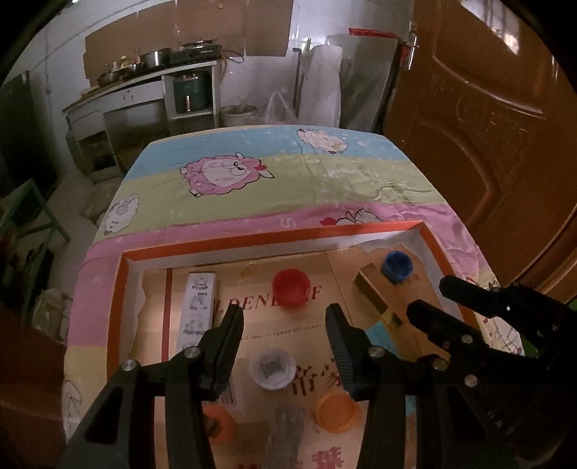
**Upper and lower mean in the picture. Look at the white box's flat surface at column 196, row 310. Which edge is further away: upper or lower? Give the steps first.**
Normal (right, down, forward): (0.07, -0.71, -0.70)
Result: Upper.

